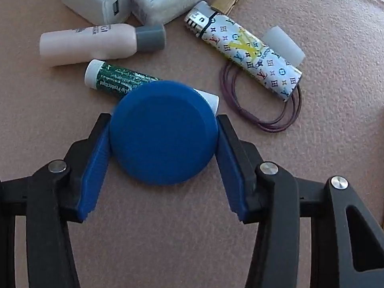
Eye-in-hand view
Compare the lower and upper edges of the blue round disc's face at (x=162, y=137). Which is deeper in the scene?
lower

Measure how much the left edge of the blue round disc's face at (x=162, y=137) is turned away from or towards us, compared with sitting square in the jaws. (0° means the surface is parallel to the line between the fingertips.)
away by 3°

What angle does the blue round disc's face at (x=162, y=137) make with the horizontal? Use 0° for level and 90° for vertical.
28°

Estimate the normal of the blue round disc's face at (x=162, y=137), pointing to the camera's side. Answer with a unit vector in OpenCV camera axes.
(0.06, 0.31, -0.95)

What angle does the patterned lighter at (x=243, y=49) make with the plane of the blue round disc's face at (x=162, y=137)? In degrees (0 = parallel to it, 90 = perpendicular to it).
14°

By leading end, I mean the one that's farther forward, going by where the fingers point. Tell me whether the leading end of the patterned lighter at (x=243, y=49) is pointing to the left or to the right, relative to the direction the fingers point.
left

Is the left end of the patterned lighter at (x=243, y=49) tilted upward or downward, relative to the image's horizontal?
up

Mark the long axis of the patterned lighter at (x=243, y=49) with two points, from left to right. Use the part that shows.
(x=189, y=10) and (x=294, y=89)

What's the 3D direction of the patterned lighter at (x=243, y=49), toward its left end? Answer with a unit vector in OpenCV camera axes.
(-0.76, -0.65, 0.00)

